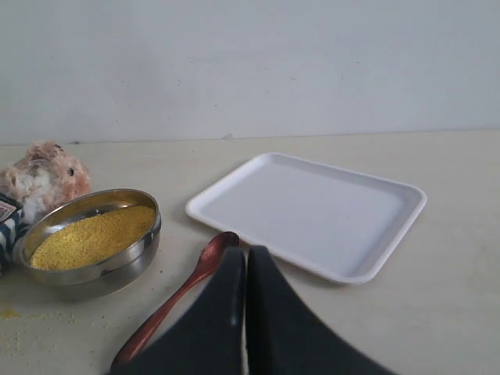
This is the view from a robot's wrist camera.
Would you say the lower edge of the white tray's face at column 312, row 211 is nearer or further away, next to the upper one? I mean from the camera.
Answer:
nearer
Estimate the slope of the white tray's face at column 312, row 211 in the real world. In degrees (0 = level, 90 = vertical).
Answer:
0 degrees
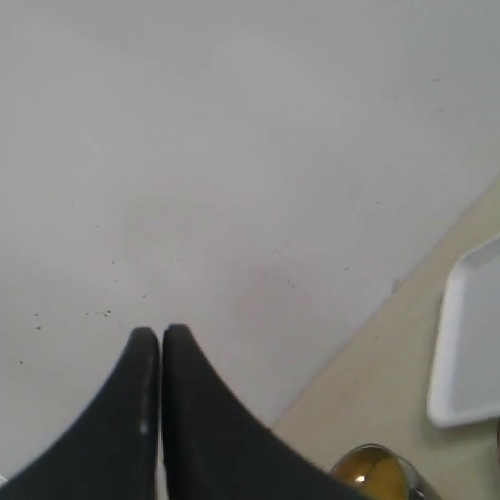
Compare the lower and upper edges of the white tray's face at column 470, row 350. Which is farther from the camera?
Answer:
upper
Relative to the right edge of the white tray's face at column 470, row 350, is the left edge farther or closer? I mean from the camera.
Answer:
farther
